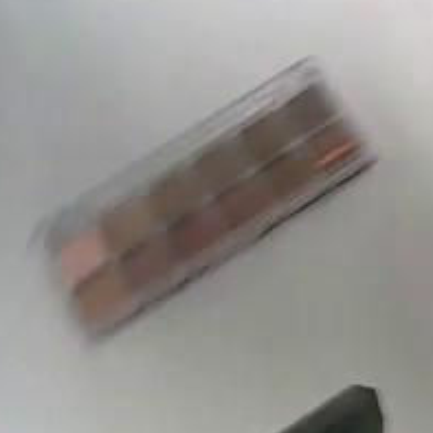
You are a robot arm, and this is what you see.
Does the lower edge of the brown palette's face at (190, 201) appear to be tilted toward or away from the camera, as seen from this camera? toward the camera
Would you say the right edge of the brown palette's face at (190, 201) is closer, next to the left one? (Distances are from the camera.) yes
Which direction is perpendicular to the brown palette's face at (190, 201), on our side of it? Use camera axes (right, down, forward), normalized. [-0.45, -0.41, -0.79]
